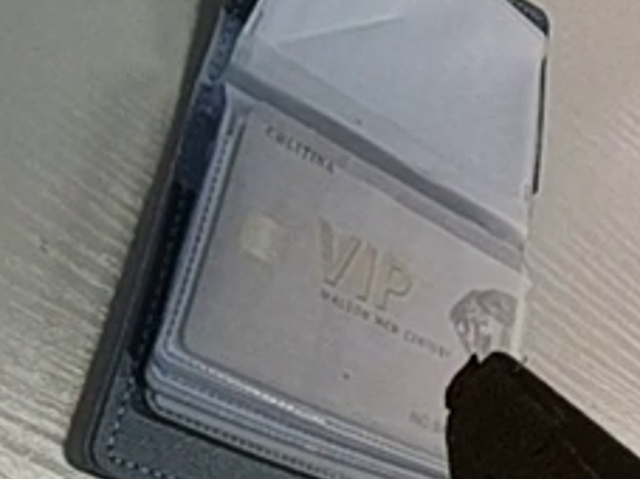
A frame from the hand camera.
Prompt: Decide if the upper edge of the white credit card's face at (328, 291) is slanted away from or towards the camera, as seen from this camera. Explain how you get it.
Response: Normal (right, down, forward): (0.63, -0.19, -0.75)
Result: away

